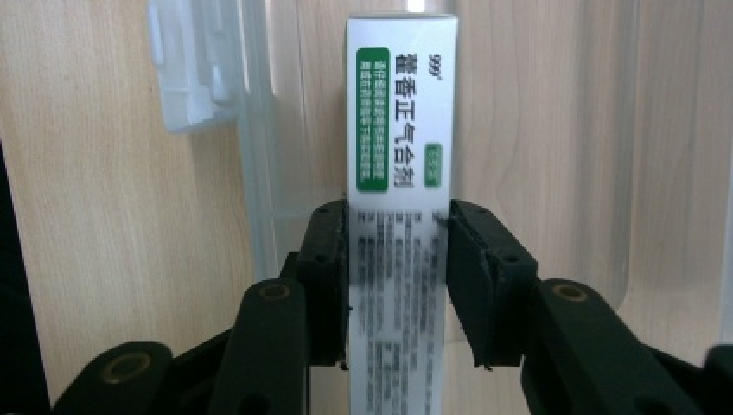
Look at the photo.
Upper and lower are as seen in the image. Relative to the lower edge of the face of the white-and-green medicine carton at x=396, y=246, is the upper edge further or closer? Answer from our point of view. Closer.
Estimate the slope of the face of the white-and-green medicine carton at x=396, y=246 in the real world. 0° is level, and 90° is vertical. 9 degrees.
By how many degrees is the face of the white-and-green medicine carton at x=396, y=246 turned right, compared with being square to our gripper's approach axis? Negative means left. -2
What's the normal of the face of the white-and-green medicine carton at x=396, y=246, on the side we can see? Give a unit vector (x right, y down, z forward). [-0.02, 0.26, -0.96]
